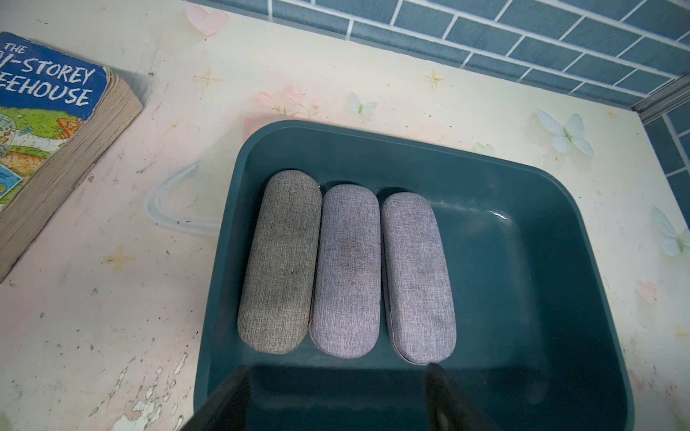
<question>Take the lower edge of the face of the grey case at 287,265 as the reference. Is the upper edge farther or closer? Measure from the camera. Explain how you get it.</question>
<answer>Normal (right, down, forward): [0.24, -0.36, -0.90]
Result: Farther</answer>
